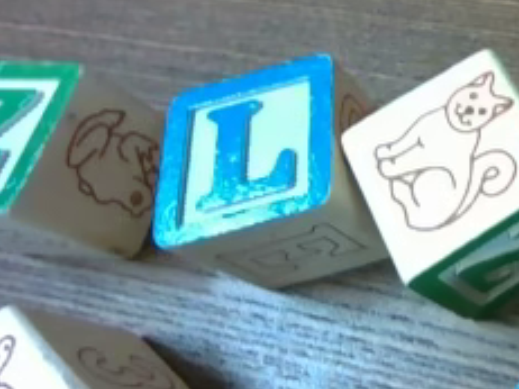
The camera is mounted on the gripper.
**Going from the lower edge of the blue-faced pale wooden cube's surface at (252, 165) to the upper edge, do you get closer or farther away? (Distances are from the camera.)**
farther away

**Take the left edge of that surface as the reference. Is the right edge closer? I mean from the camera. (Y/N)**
Y

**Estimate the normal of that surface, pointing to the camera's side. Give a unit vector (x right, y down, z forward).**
[-0.51, -0.37, -0.78]

